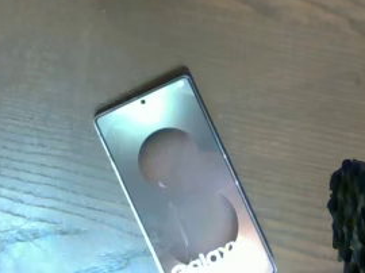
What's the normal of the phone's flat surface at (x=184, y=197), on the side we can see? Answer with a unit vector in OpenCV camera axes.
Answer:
(0.19, 0.15, -0.97)
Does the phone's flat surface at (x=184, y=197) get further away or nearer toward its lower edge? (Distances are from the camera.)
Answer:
Further away
